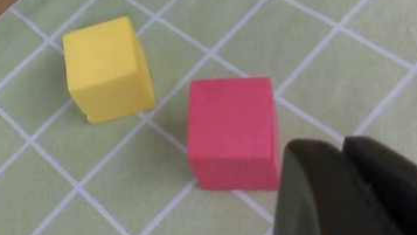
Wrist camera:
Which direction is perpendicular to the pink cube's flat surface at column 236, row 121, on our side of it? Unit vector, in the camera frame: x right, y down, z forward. [-0.16, -0.42, -0.89]
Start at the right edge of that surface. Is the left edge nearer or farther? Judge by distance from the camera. Farther
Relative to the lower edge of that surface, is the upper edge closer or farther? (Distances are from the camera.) Farther
